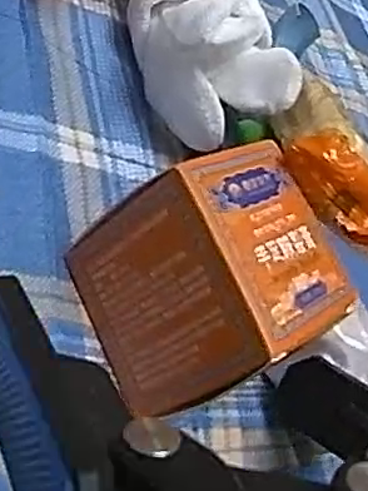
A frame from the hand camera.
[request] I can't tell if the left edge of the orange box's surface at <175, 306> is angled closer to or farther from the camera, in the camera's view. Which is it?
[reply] Farther
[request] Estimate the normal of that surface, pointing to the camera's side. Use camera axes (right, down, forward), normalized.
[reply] [-0.56, 0.25, -0.79]
